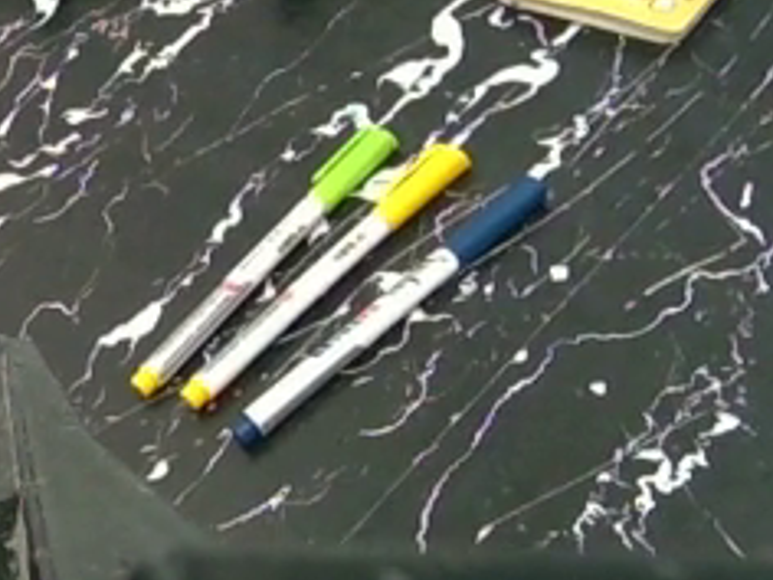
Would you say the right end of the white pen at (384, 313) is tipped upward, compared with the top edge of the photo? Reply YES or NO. YES
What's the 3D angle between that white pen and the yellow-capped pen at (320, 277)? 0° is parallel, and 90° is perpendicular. 5 degrees
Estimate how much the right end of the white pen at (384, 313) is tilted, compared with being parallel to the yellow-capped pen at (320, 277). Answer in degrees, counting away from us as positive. -2
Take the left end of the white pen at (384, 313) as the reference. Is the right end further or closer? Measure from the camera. Further
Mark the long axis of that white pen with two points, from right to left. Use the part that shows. (544, 184) and (232, 436)
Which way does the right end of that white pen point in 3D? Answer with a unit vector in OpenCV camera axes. x=0.73, y=-0.61, z=0.30
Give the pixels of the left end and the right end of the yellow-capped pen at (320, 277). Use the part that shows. (186, 402) and (458, 148)
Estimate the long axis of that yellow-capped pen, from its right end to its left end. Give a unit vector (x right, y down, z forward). x=-0.67, y=0.66, z=-0.33
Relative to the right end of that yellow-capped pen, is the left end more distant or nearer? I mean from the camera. Nearer
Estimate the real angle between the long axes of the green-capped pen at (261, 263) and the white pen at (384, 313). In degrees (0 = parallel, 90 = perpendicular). 9 degrees
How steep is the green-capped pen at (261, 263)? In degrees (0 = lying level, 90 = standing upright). 0 degrees
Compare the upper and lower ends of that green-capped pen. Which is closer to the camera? The lower end
